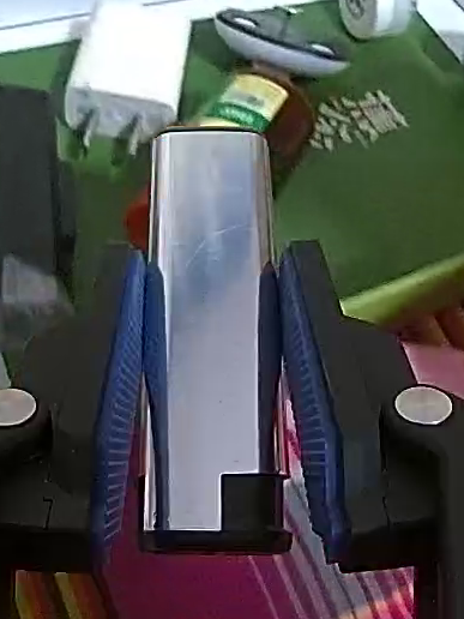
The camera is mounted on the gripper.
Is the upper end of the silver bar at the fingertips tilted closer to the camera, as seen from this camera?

No.

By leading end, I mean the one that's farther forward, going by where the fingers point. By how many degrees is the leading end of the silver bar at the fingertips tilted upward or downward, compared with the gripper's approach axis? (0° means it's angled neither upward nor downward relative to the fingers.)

34 degrees upward.

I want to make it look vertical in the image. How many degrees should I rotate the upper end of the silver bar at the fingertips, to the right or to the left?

Turn it 1 degree to the right.

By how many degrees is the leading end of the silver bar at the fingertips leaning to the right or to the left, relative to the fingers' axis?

0 degrees.

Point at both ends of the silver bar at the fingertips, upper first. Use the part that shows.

[209, 127] and [215, 552]

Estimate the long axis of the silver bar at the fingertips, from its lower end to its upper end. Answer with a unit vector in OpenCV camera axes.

[-0.03, -0.93, 0.37]

